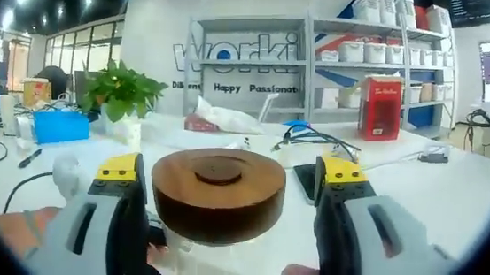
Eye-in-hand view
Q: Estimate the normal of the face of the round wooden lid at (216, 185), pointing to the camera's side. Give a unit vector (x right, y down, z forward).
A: (0.04, -0.93, -0.35)
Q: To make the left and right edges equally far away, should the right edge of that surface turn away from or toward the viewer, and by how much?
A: 0 degrees
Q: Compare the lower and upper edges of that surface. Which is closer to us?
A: The lower edge
